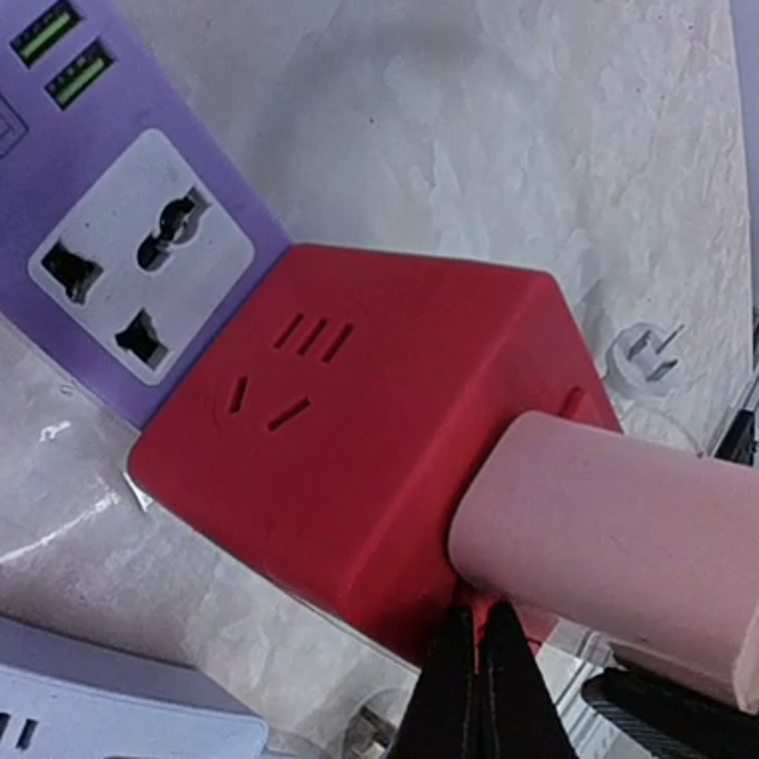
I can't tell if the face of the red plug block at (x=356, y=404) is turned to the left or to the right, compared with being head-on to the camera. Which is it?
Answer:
left
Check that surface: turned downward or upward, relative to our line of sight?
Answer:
up
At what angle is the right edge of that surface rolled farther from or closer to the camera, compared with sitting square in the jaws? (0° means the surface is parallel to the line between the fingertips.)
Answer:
closer by 22°
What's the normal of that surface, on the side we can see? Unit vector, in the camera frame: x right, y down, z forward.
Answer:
(-0.47, -0.58, -0.66)
